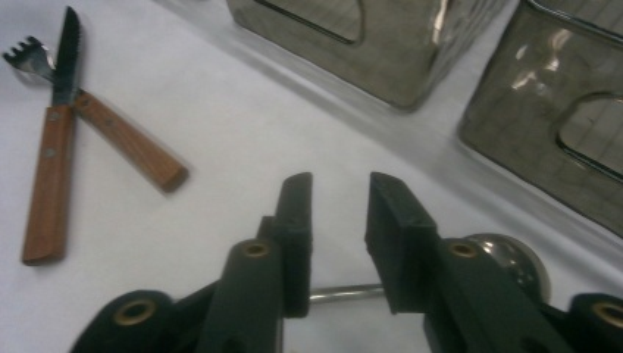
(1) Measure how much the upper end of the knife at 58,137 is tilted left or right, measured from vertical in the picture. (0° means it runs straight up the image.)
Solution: Right by 7 deg
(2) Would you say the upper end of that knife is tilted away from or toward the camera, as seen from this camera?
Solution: Away
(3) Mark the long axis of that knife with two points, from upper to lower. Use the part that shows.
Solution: 74,9 and 41,264
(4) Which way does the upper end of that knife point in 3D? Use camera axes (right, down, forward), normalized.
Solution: (-0.27, -0.85, 0.46)
